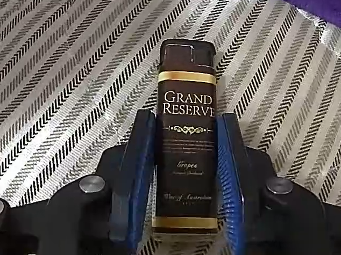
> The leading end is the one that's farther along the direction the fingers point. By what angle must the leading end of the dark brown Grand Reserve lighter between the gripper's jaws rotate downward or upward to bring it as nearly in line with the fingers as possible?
turn it down by 42°
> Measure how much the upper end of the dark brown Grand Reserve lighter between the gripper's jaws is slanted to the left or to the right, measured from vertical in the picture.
right by 1°
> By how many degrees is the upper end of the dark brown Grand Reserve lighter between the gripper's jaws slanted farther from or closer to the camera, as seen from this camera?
farther by 18°
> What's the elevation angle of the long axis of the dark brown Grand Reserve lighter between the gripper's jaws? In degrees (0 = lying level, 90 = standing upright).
2°
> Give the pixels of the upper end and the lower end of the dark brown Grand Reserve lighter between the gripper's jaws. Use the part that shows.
x=187, y=38 and x=185, y=235
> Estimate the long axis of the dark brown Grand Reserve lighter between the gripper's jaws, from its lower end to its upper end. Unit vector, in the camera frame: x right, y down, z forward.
[0.03, -0.95, 0.31]
